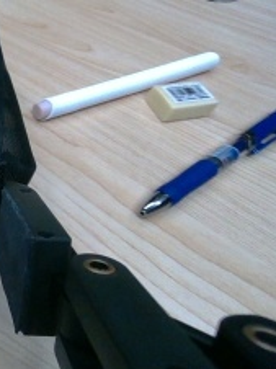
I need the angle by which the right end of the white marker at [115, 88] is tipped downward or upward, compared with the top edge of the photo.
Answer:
Upward by 16 degrees.
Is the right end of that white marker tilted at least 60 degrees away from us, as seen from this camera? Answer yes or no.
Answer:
No.
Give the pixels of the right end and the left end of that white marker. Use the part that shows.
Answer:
[219, 58] and [32, 112]
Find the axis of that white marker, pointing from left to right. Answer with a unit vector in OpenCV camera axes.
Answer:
(0.67, -0.29, 0.68)
